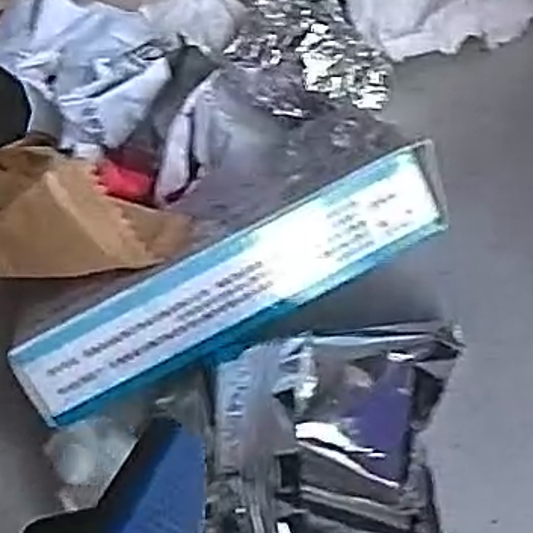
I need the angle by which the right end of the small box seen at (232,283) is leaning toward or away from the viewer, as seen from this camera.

4 degrees toward

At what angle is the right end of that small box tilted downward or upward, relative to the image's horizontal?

26 degrees up

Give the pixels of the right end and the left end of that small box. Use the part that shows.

(446,180) and (20,385)

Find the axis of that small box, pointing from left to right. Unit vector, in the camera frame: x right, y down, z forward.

x=0.90, y=-0.43, z=-0.02

